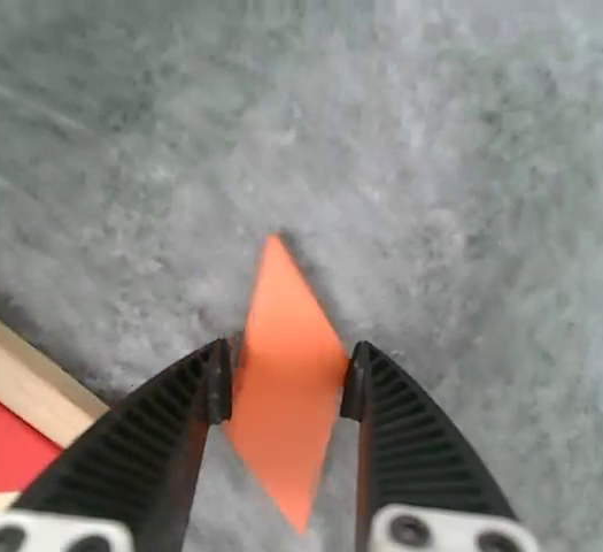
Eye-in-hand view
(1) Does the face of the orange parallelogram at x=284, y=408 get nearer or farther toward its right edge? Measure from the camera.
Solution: Farther
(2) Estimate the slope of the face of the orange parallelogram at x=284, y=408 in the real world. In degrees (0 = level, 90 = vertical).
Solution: 5 degrees
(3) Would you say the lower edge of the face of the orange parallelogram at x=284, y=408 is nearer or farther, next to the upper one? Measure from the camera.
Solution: Farther
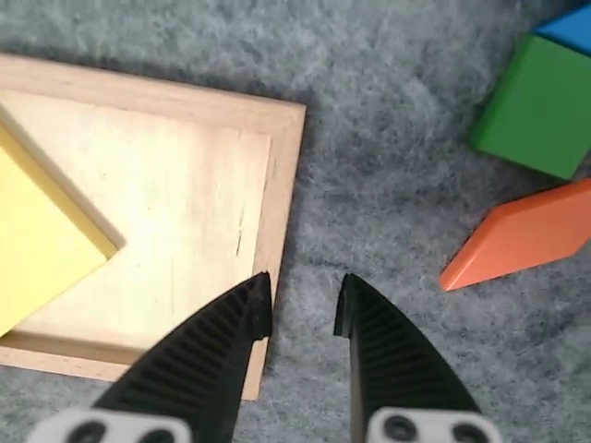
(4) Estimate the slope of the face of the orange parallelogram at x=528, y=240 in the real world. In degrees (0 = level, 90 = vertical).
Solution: 6 degrees
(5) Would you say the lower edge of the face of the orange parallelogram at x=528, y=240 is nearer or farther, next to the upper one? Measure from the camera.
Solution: Farther
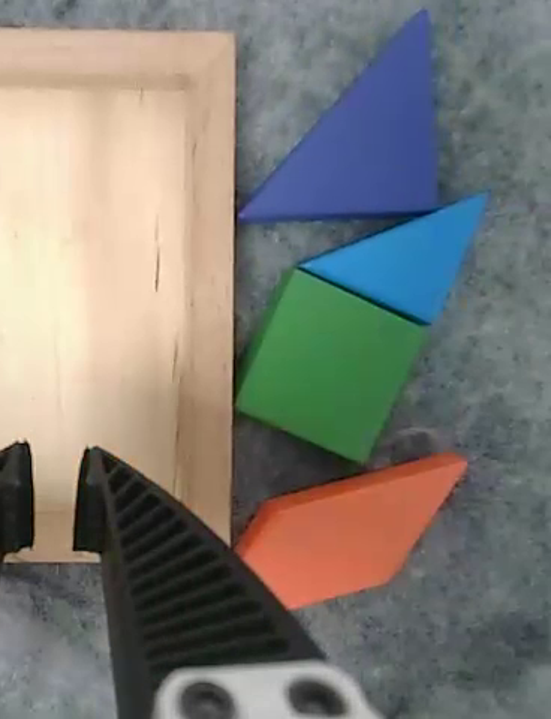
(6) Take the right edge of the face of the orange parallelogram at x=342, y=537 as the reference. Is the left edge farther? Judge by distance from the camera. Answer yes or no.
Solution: No
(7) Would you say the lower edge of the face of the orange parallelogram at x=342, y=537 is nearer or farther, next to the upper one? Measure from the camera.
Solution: Farther
